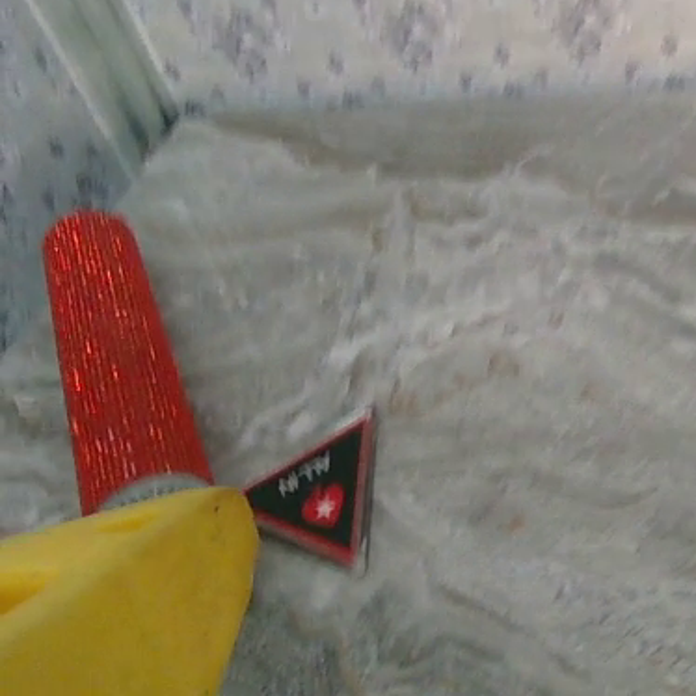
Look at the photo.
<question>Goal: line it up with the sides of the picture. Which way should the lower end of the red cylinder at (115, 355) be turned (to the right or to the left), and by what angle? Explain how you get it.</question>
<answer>Ends: lower (147, 501); upper (84, 210)
Result: Turn it to the left by 12°</answer>
